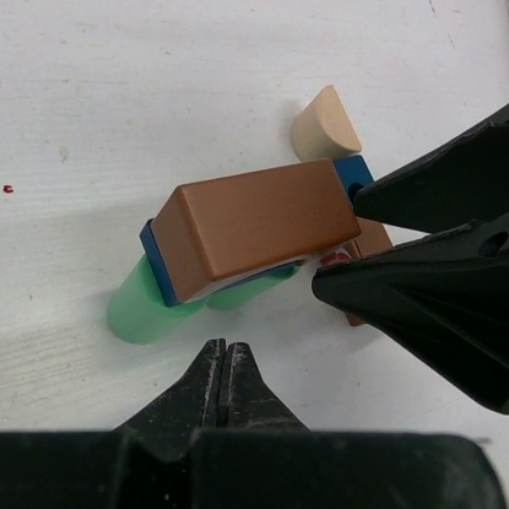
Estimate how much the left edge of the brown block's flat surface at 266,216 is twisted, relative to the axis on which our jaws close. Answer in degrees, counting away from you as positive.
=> -26
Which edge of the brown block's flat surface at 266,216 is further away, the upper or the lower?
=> The upper edge.
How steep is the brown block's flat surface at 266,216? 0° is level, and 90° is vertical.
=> 1 degree.
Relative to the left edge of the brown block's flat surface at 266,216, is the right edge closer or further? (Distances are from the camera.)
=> Further.
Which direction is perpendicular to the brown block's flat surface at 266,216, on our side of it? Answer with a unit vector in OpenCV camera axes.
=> (0.44, -0.33, -0.83)
